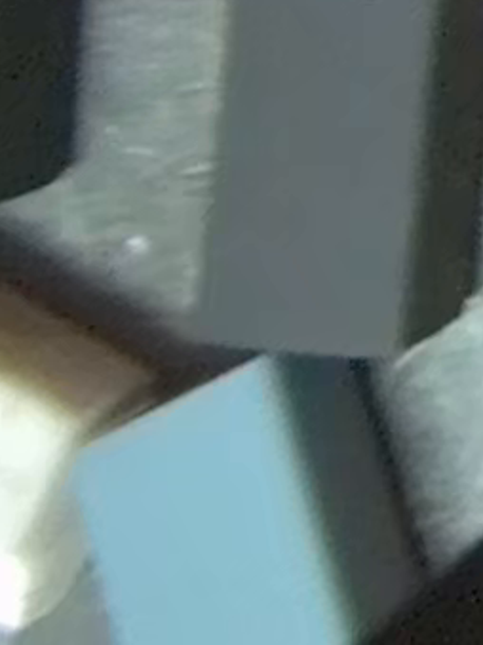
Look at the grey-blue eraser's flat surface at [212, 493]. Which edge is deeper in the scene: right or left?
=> the left edge
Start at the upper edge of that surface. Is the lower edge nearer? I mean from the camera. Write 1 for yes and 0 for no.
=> 0
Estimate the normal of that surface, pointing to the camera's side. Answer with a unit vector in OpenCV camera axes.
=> (-0.69, 0.32, -0.65)
